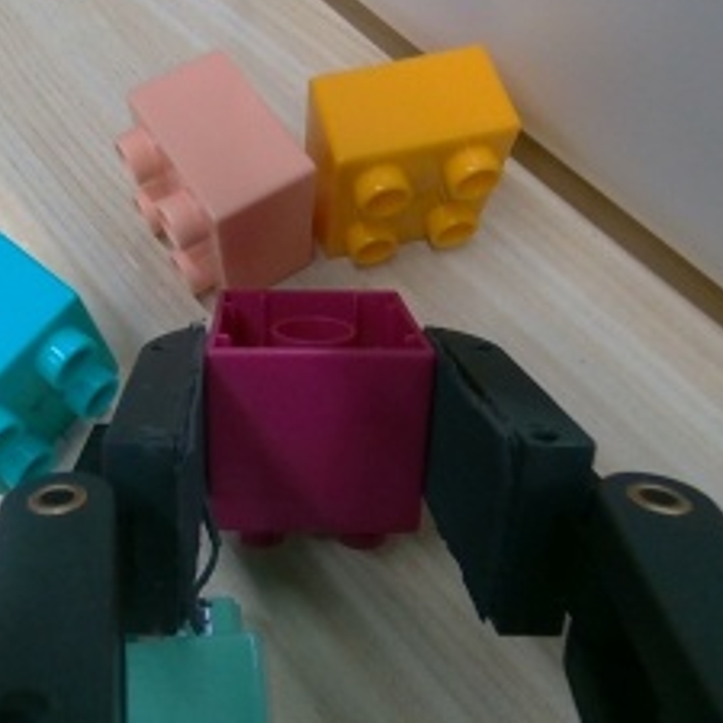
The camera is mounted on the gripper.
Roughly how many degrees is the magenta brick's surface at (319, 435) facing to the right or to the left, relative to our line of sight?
To the right by 5°
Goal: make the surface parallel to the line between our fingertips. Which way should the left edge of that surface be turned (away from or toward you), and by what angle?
0°
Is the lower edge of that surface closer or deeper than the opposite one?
Deeper
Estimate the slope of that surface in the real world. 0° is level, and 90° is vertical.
35°
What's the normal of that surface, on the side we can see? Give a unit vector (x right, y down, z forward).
(0.15, 0.24, -0.96)
